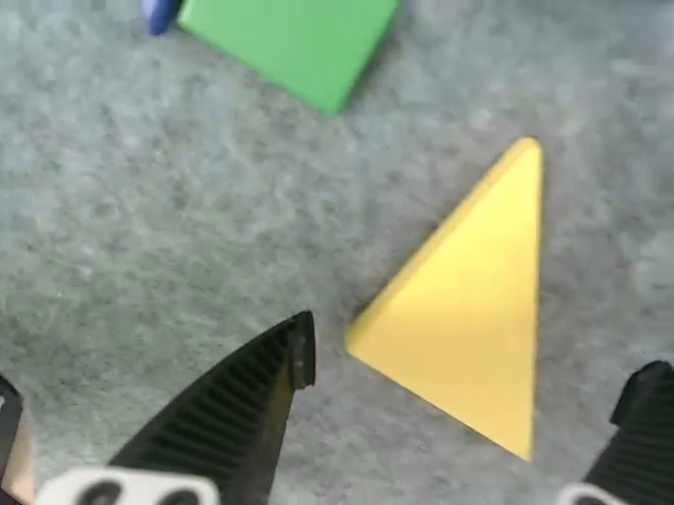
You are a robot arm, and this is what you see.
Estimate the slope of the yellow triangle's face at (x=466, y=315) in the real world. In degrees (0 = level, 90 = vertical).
2°
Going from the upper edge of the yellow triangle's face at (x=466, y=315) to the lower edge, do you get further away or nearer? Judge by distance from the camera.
further away
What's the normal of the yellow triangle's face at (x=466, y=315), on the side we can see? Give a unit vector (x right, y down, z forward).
(-0.02, 0.41, -0.91)
